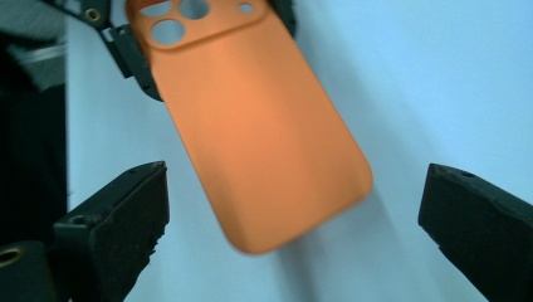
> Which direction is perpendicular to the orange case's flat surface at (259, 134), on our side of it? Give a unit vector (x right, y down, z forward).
x=0.08, y=-0.31, z=-0.95
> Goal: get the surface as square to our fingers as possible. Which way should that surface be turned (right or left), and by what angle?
turn it left by 5 degrees
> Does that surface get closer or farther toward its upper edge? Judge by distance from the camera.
farther
